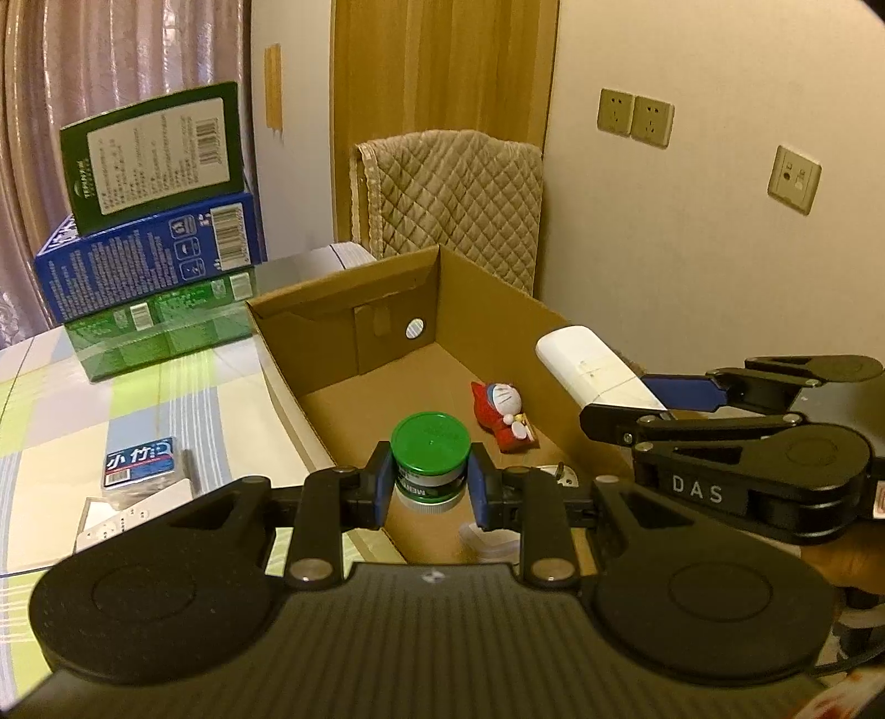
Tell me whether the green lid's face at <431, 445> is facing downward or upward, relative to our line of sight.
upward
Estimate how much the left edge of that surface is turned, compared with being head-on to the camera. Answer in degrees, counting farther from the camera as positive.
0
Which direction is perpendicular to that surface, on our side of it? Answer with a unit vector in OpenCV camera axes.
(0.02, -0.78, -0.63)
